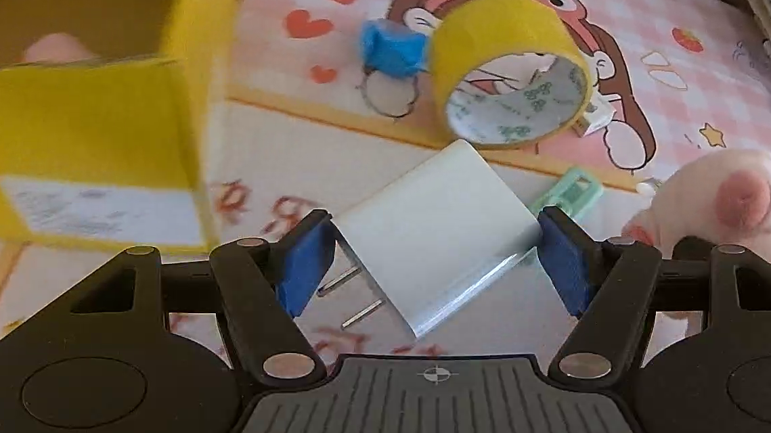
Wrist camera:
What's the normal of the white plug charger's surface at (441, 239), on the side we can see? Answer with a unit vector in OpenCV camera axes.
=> [0.00, -0.32, -0.95]
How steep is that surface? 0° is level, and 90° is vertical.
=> 16°
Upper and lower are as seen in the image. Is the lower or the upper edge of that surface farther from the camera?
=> The upper edge
